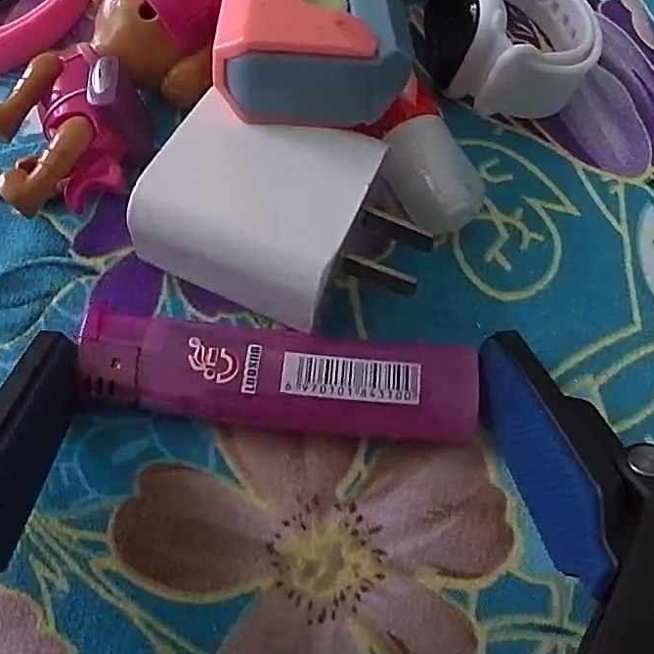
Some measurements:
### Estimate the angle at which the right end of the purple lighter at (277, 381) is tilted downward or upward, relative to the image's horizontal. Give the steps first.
Ends: right (479, 398); left (77, 349)
Result: Downward by 7°.

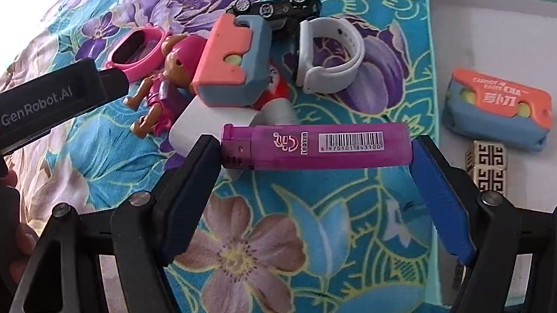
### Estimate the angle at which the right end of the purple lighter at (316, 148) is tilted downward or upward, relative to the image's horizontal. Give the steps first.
Ends: right (411, 142); left (221, 148)
Result: Upward by 2°.

